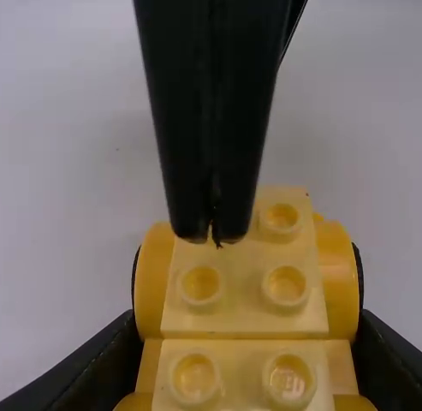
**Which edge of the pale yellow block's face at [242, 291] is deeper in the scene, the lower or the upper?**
The upper edge

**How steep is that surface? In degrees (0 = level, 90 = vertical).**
3°

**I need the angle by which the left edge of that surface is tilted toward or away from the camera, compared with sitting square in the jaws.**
Toward the camera by 2°

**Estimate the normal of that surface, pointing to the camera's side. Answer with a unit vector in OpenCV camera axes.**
[-0.05, -0.60, -0.80]

